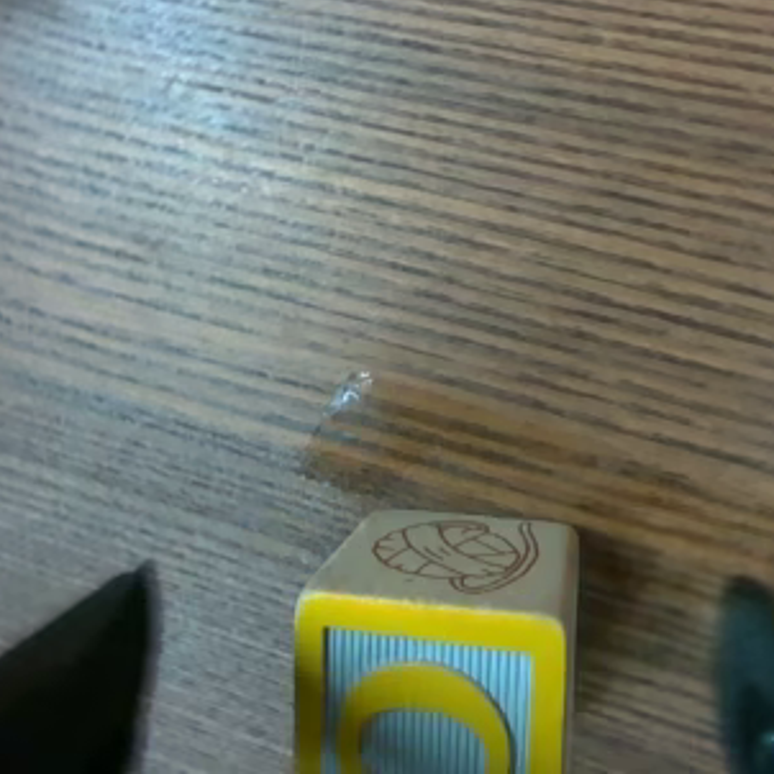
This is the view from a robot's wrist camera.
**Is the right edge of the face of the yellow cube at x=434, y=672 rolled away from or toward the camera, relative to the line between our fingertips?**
toward

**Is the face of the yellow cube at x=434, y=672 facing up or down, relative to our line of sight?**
down

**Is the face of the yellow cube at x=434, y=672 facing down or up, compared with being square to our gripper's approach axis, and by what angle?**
up by 21°

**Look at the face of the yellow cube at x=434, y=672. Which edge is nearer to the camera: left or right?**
right

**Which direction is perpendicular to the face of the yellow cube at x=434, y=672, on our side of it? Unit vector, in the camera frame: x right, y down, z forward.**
x=-0.28, y=0.15, z=-0.95

